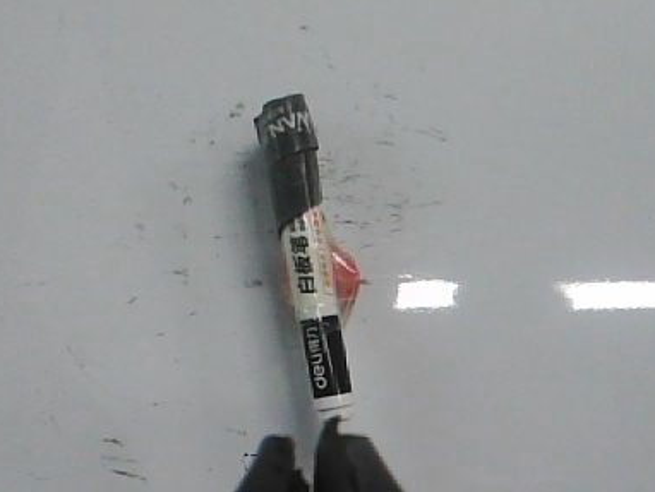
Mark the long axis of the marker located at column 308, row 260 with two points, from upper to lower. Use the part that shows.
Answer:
column 279, row 97 and column 336, row 419
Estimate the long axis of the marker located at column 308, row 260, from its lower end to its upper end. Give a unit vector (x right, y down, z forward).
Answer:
[-0.17, -0.98, 0.06]
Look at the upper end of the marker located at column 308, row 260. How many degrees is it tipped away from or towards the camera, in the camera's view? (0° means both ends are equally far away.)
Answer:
Away by 3 deg
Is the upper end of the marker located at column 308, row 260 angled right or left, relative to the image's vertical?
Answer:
Left
